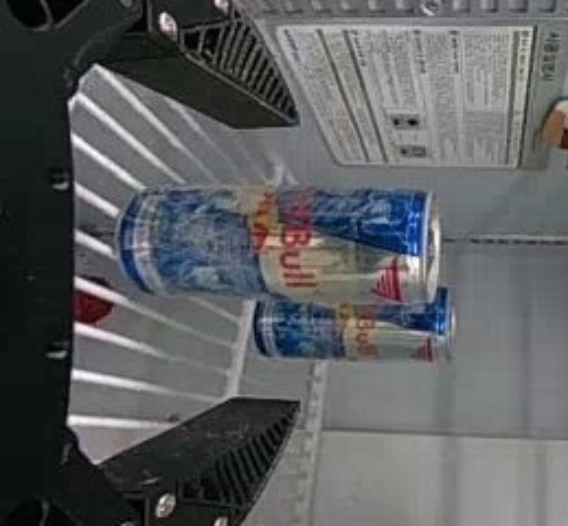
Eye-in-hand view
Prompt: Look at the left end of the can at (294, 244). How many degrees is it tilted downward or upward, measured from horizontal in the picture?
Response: Upward by 1°

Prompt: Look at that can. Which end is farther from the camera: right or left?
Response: The left end

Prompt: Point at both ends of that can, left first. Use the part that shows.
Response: (117, 240) and (438, 248)

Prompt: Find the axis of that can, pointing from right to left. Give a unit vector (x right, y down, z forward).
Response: [-0.90, -0.03, 0.44]

